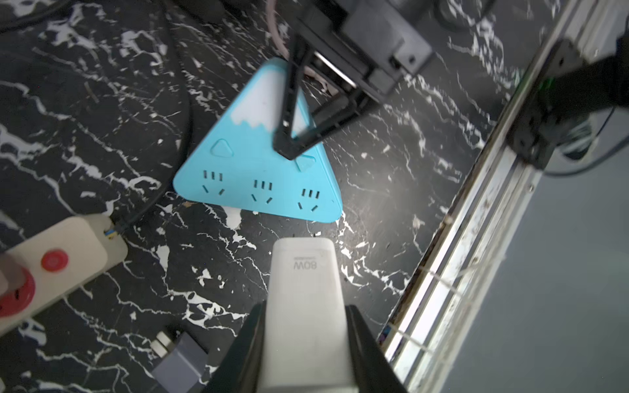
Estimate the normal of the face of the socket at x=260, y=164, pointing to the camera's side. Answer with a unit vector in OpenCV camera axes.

x=0.02, y=0.56, z=-0.82

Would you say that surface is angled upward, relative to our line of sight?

no

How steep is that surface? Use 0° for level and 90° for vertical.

38°

